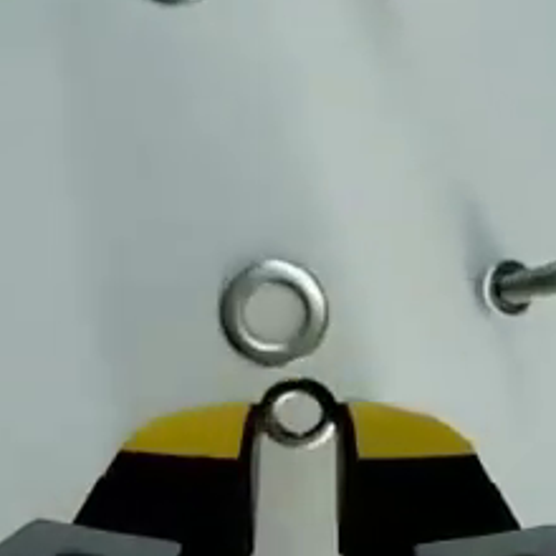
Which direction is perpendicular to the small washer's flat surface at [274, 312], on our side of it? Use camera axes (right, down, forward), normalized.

(-0.04, -0.09, -1.00)

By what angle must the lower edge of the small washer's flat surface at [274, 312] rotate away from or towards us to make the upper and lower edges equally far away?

Turn it 1 degree away from us.

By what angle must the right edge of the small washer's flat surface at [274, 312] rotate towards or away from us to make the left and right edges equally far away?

Turn it 3 degrees away from us.

